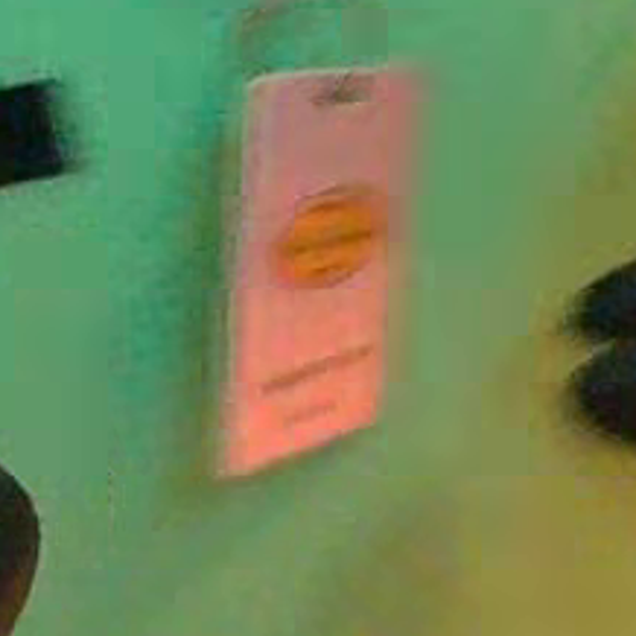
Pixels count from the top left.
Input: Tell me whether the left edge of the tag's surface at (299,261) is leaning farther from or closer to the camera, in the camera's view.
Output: closer
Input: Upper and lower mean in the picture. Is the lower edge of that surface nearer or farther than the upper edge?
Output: farther
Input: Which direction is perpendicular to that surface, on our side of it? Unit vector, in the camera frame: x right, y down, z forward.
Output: x=0.54, y=0.37, z=-0.76
